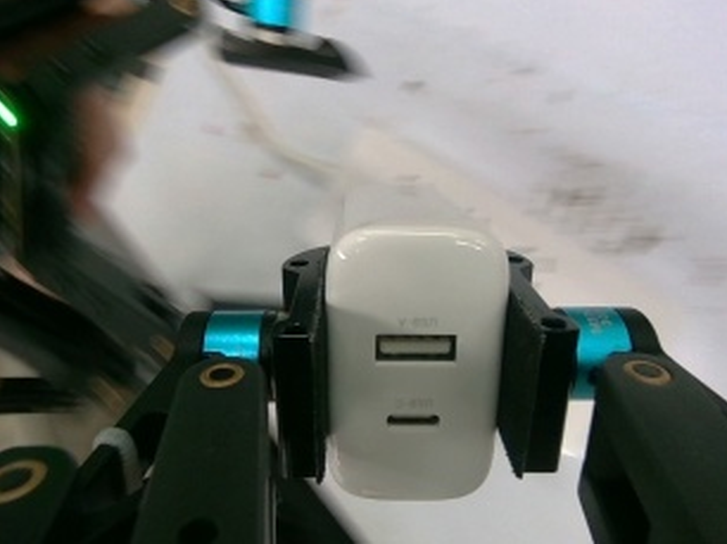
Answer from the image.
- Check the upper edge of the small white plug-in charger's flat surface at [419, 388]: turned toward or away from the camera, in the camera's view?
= toward
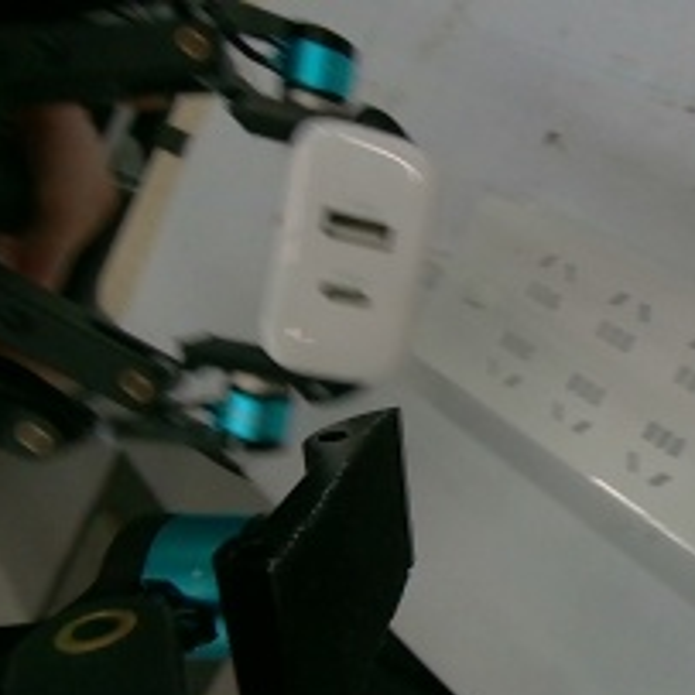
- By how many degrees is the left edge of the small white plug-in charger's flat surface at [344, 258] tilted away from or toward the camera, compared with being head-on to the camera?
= toward by 9°
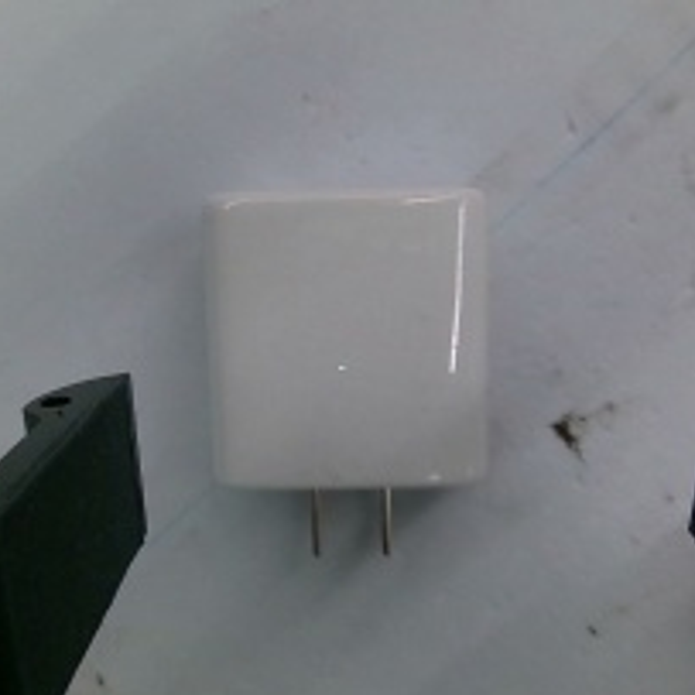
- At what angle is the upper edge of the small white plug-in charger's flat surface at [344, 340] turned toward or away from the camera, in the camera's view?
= toward by 1°
